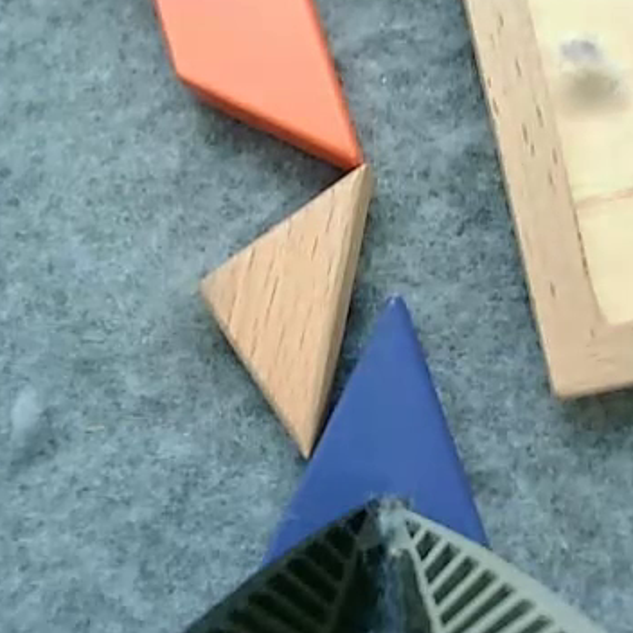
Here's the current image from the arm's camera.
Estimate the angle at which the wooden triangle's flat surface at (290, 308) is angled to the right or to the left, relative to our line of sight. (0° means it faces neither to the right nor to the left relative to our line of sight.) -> 16° left
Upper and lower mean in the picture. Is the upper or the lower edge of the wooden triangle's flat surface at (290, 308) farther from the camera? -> upper
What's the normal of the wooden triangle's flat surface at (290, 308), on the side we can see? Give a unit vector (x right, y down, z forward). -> (-0.25, -0.16, -0.96)
